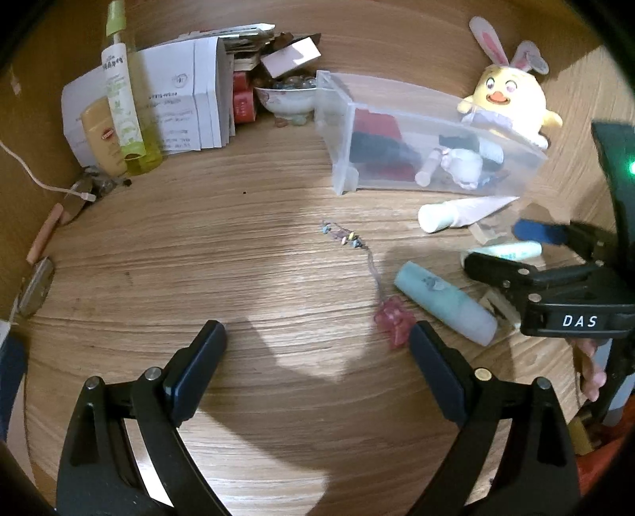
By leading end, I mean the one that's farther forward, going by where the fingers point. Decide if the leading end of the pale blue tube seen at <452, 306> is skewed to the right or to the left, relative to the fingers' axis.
Left.
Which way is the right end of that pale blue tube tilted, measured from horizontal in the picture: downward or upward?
Down.
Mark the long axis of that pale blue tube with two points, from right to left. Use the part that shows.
<504, 344> and <398, 270>
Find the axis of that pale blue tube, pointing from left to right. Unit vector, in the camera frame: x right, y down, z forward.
[0.74, 0.53, -0.41]
